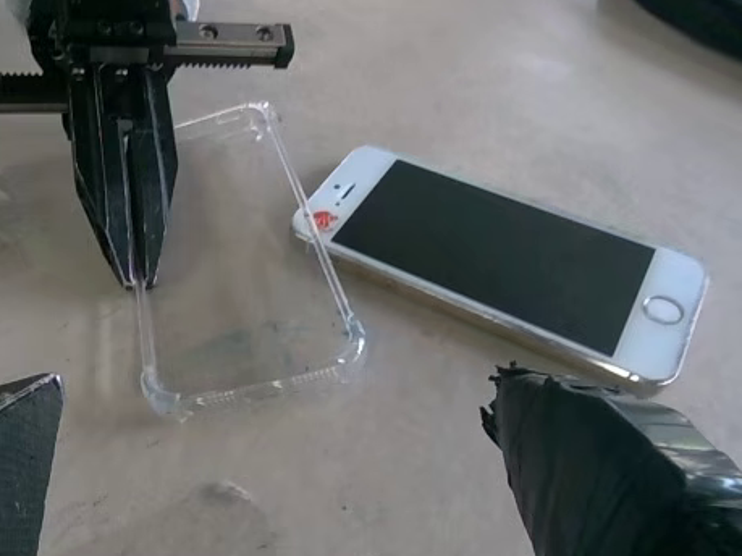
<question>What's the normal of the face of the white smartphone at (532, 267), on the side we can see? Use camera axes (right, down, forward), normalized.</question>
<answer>x=0.16, y=-0.66, z=-0.73</answer>
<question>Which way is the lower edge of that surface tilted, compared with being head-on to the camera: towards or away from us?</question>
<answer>towards</answer>
